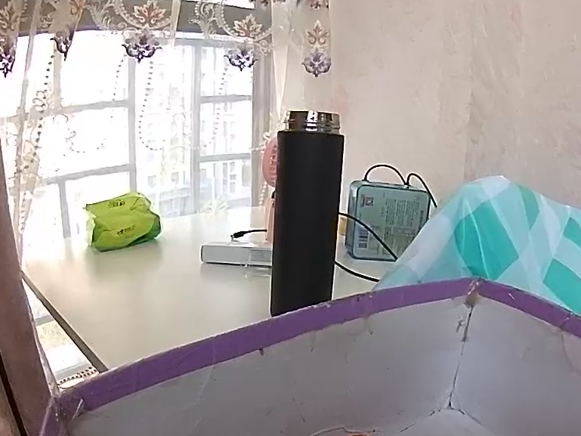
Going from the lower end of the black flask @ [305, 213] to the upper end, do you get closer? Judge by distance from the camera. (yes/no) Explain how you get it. Ends: upper [308, 110]; lower [302, 318]
Axis, lower to upper (right, down, forward): [0.02, -0.98, -0.17]
Result: yes
